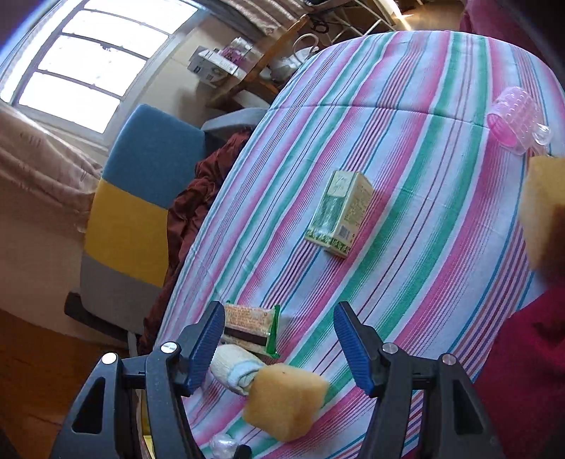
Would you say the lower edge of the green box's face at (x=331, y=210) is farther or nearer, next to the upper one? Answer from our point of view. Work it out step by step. Normal (right, down, forward): [-0.70, -0.34, -0.63]
Result: Nearer
